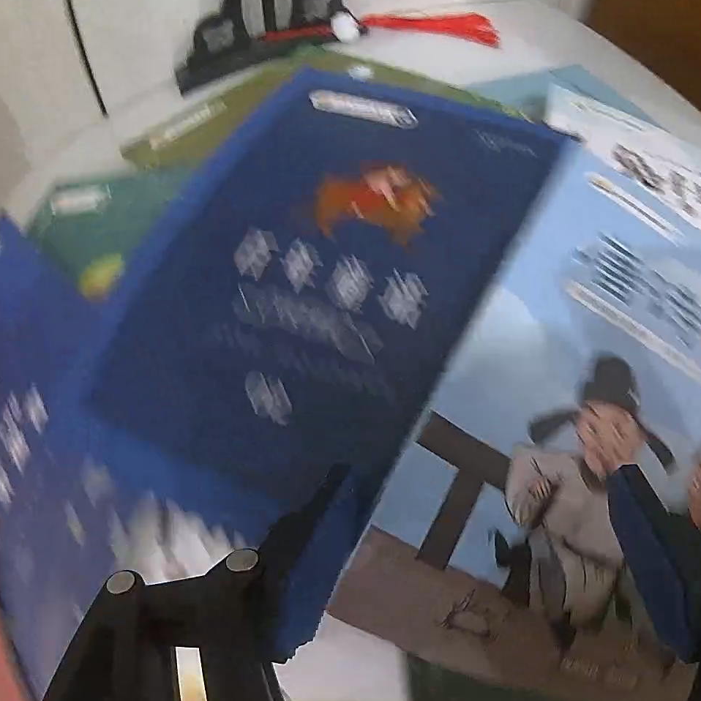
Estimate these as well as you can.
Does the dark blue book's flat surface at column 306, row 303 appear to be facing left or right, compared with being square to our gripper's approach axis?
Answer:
right
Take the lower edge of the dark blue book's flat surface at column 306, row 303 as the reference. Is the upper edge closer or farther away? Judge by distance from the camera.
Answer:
farther away
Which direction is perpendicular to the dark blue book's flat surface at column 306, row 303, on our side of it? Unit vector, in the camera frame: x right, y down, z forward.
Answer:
x=-0.06, y=-0.47, z=-0.88
